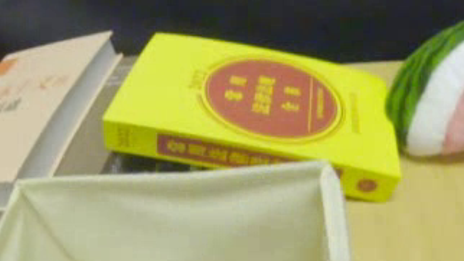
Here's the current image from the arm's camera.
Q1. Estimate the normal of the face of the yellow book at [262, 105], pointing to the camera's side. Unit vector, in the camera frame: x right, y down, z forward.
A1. [0.16, -0.72, -0.68]

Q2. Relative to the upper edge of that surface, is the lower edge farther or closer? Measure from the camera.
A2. closer

